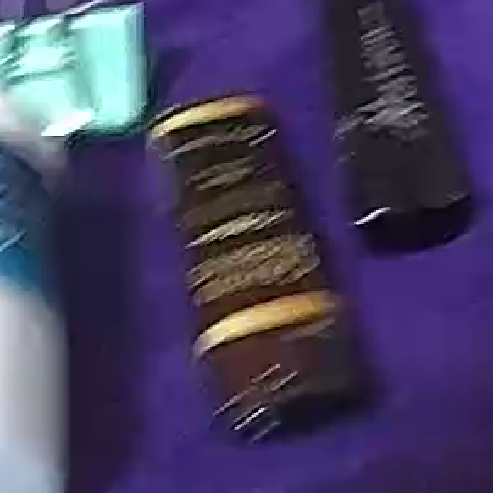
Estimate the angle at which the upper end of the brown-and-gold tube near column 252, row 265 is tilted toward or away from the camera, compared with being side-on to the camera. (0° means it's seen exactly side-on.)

Away from the camera by 44°

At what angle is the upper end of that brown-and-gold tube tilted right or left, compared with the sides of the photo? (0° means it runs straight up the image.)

Left by 15°

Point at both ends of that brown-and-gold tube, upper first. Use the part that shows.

column 210, row 97 and column 298, row 433

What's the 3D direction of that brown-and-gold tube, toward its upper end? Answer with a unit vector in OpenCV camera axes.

[-0.19, -0.70, 0.69]

